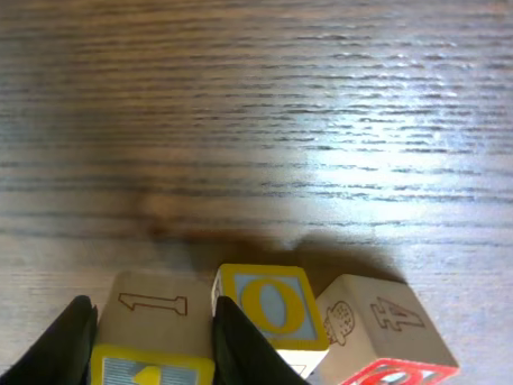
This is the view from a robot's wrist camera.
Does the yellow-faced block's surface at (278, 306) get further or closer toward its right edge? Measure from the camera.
further
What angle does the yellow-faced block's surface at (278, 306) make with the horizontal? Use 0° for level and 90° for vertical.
87°
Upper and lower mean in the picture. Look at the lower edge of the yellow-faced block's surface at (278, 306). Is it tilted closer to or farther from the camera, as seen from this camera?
closer to the camera
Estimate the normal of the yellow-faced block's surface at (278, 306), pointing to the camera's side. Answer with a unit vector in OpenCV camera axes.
[0.20, -0.71, -0.67]
